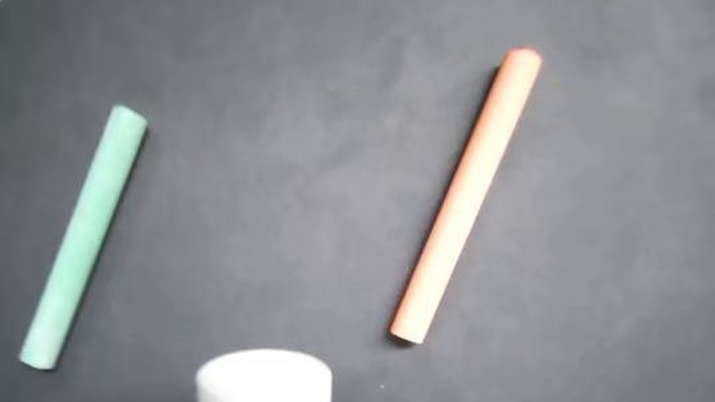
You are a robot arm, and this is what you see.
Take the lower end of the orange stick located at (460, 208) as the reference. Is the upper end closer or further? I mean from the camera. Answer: Further
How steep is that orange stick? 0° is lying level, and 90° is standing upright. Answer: 1 deg
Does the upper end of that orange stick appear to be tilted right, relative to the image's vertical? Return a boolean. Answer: True
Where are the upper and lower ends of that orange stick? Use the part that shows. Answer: (527, 48) and (404, 339)
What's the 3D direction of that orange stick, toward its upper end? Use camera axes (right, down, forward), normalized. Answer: x=0.35, y=-0.93, z=0.13
